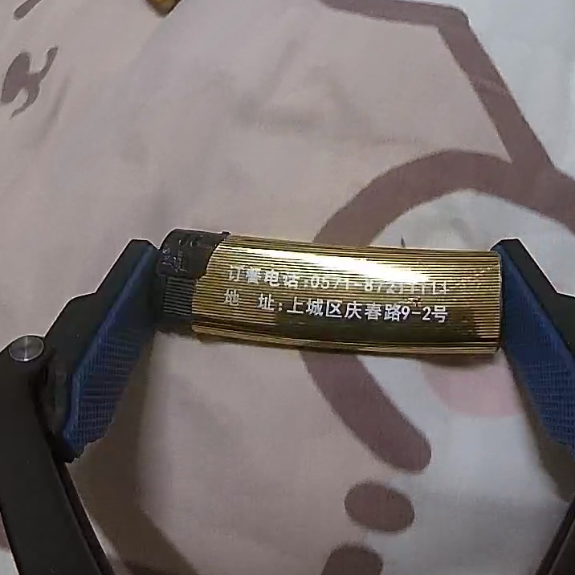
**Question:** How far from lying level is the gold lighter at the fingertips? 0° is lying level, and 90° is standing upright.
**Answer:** 3 degrees

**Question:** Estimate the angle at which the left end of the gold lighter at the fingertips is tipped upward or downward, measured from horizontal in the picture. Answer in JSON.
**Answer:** {"direction": "up", "degrees": 6}

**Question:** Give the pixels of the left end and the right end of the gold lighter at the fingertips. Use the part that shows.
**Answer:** (155, 273) and (504, 311)

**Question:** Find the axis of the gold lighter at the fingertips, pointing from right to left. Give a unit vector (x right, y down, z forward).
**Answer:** x=-0.97, y=-0.12, z=0.19

